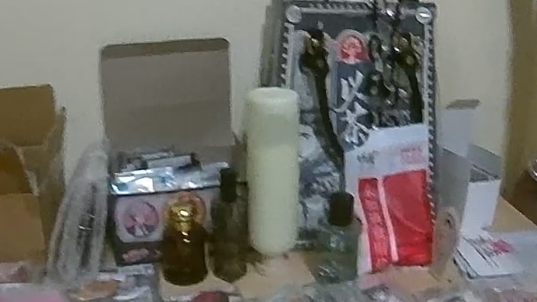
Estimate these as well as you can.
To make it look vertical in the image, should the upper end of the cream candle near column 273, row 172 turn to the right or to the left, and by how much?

Turn it right by 1 degree

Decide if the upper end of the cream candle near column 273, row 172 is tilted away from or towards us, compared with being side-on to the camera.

Towards

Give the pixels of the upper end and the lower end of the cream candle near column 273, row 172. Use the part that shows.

column 271, row 86 and column 274, row 257

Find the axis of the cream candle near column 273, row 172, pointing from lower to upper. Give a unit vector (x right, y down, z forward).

x=-0.02, y=-0.95, z=-0.32

